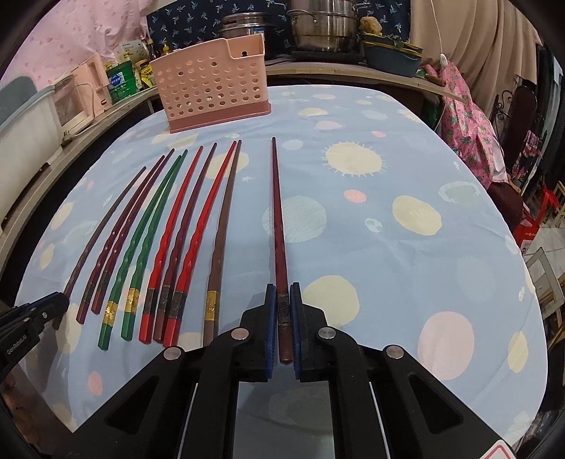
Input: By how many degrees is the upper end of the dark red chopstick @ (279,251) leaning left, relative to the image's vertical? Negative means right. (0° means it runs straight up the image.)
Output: 4
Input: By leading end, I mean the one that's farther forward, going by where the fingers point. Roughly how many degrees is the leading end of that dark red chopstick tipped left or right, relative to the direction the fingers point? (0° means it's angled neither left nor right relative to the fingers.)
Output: left by 4 deg
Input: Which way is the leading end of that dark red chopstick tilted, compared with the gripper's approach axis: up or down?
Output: up
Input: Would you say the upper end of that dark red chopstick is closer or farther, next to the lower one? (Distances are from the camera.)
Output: farther
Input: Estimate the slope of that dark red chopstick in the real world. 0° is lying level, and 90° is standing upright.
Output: 2 deg
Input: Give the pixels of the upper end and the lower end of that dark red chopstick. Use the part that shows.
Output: (273,137) and (287,364)
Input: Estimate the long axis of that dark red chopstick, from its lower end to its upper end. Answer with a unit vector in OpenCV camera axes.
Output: (-0.06, -0.74, 0.67)
